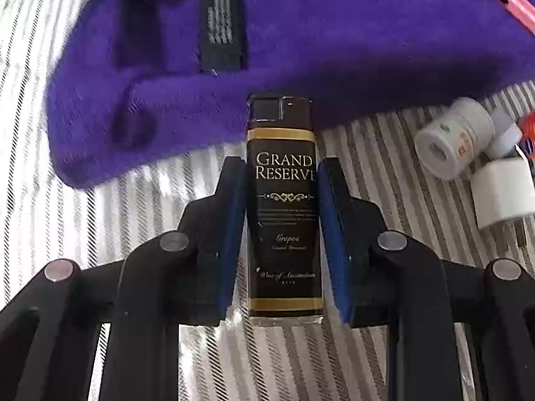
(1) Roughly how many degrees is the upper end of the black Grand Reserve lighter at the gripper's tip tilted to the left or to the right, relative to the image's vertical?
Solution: To the left by 1 deg
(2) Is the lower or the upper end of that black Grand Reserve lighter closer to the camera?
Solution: The lower end
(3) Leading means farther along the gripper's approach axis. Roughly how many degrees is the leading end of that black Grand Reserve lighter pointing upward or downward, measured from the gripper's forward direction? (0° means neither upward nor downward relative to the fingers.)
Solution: Upward by 46 deg
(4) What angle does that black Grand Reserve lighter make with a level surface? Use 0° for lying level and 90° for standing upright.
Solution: 5 deg
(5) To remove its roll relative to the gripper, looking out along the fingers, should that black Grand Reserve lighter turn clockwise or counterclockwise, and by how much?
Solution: Turn it clockwise by 2 deg
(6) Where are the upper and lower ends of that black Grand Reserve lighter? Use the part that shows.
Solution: (280,93) and (285,323)
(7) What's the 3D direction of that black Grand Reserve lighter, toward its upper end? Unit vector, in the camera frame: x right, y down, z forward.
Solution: (-0.01, -0.99, 0.16)
